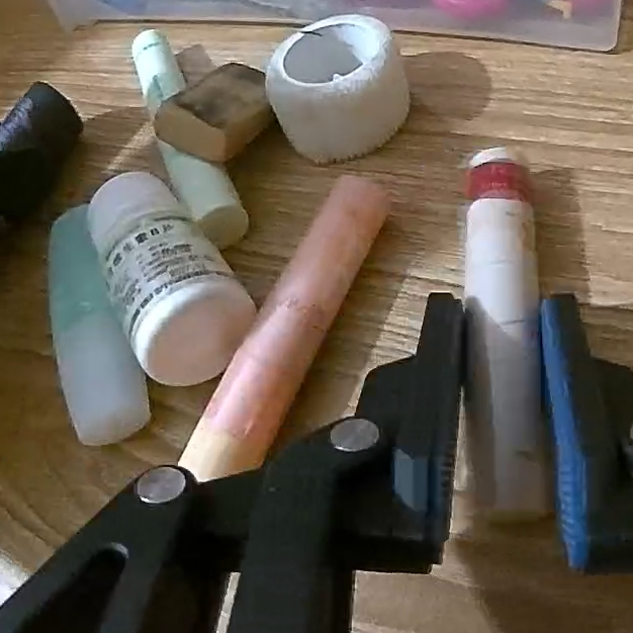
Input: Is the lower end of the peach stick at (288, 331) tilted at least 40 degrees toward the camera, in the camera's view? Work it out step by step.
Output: Ends: lower (210, 485); upper (372, 178)
Axis, upper to lower (right, down, forward): [-0.45, 0.84, -0.32]
Result: No.
